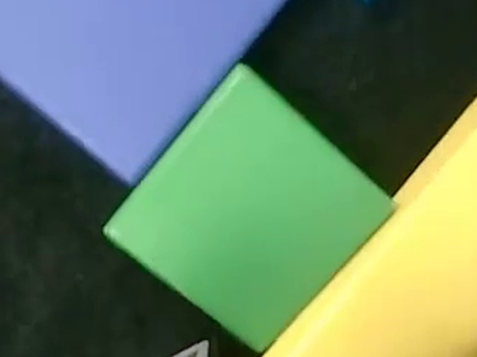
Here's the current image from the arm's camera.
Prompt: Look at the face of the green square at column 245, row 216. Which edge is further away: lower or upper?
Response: lower

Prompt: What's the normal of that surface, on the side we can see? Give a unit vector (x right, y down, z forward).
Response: (0.06, 0.18, -0.98)

